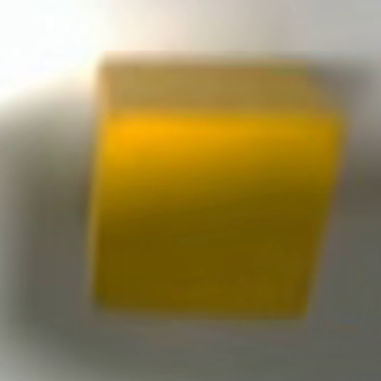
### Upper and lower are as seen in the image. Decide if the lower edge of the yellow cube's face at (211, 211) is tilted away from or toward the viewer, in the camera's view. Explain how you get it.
Normal (right, down, forward): [0.14, 0.41, -0.90]
Result: Away.

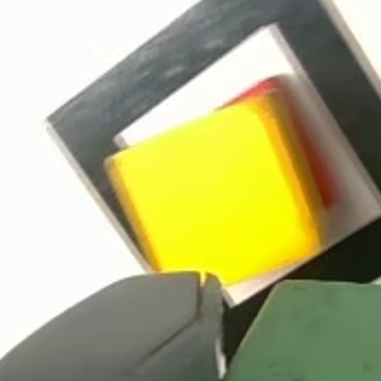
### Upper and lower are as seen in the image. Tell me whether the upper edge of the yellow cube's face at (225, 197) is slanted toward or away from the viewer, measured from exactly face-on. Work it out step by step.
Normal (right, down, forward): [-0.16, 0.15, -0.98]
Result: Toward.

